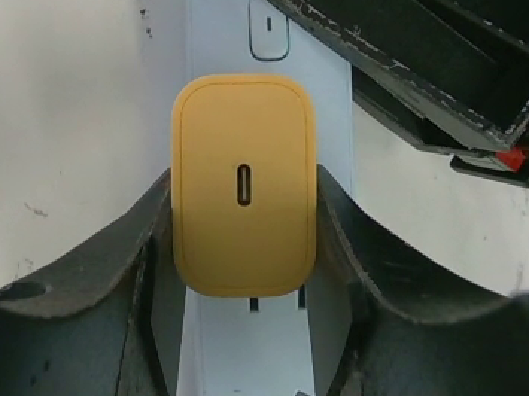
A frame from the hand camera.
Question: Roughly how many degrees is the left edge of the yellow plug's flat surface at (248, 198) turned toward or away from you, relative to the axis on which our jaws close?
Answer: toward me by 2°

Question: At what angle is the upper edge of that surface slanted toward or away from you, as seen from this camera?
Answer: toward me by 4°

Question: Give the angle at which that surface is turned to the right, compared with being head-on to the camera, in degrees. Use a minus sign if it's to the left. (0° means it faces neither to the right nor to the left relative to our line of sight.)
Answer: 1

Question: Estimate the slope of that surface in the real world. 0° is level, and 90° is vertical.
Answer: 28°

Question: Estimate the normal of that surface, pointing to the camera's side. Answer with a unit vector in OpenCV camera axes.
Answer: (0.04, 0.07, -1.00)

